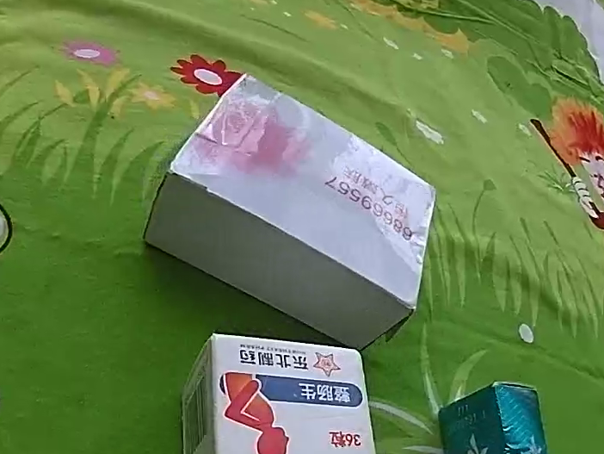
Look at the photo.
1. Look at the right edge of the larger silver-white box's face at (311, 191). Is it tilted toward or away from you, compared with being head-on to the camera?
away from me
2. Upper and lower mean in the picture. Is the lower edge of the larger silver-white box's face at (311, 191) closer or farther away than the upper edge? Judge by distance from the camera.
closer
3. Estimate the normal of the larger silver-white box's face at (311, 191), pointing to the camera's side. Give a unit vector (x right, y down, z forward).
x=0.42, y=-0.56, z=-0.71
